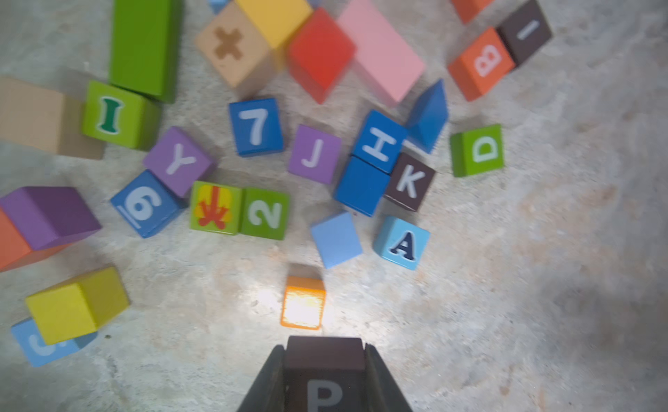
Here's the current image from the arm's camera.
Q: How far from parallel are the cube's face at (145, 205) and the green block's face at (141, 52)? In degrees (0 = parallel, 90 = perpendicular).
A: 1°
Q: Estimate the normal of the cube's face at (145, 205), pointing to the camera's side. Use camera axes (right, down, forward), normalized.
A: x=0.15, y=0.10, z=-0.98
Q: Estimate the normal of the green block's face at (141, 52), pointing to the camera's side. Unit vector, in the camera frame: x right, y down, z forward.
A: x=0.16, y=0.09, z=-0.98
